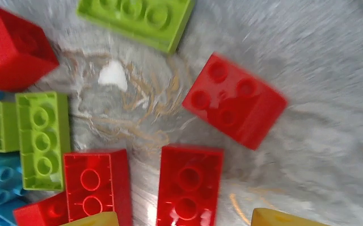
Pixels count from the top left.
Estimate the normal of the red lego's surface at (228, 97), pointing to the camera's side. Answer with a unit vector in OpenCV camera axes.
(-0.18, 0.03, -0.98)
